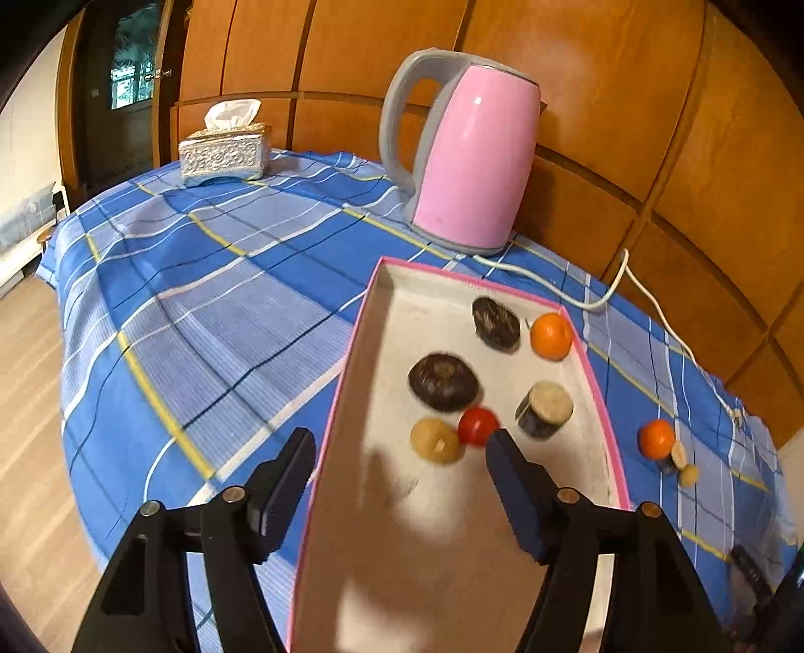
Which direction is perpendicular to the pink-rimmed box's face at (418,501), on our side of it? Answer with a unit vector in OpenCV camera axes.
x=0.21, y=-0.72, z=-0.66
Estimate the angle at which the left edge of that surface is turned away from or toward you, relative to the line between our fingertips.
toward me by 11°
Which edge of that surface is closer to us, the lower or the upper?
the lower edge
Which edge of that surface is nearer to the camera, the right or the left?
the left edge
